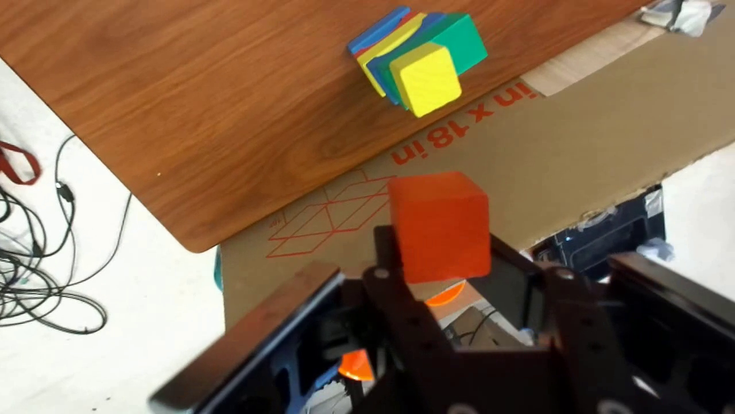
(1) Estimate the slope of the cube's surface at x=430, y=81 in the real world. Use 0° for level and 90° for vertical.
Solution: 6°.
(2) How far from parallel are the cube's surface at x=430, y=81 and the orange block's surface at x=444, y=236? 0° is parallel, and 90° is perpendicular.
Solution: 26°.
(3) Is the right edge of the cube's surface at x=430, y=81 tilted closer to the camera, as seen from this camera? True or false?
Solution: False.
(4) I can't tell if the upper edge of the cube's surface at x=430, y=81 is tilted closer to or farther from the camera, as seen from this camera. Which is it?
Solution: Closer.
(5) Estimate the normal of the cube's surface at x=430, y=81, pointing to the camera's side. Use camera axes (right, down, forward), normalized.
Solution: x=0.22, y=0.59, z=-0.78
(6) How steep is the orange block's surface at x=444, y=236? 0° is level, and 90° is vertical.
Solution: 20°.
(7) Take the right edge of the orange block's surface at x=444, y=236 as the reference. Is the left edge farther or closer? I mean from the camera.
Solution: Closer.
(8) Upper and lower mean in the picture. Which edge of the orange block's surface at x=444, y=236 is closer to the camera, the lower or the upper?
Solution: Upper.
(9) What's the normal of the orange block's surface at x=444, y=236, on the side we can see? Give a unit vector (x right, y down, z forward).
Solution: x=0.14, y=0.19, z=-0.97
